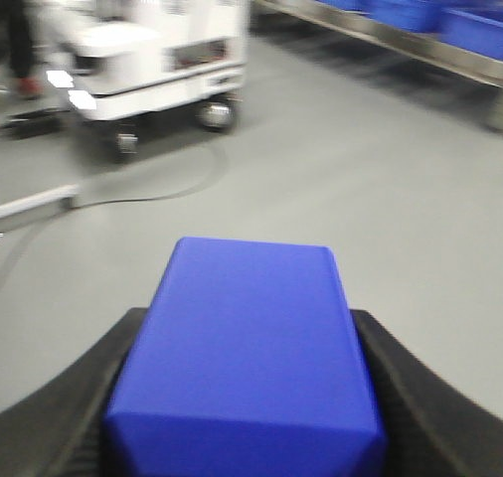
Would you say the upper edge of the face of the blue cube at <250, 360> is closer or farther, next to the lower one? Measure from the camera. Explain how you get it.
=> Normal (right, down, forward): (0.05, -0.88, -0.47)
Result: farther
